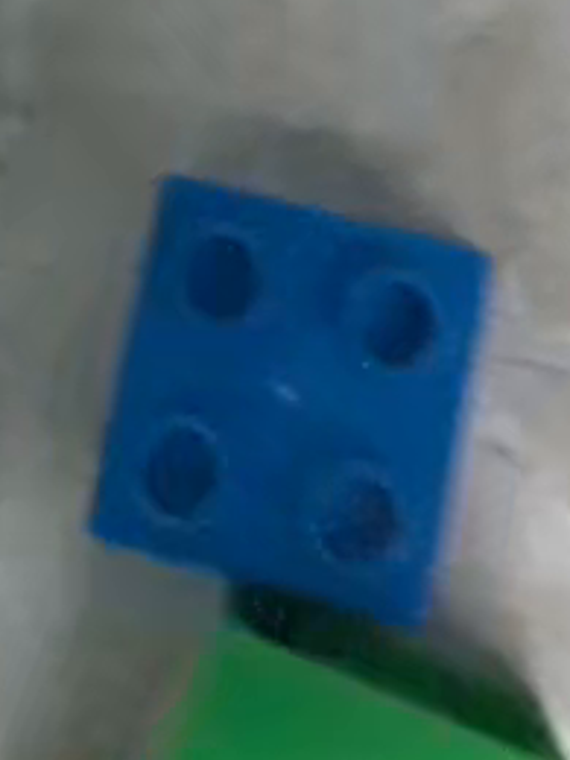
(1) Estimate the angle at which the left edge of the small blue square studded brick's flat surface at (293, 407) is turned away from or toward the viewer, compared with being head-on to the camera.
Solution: away by 6°
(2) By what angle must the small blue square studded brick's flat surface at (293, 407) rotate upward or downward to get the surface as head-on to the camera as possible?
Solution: turn it up by 5°
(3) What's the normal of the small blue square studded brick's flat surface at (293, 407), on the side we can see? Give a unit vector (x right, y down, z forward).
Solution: x=-0.11, y=0.08, z=-0.99
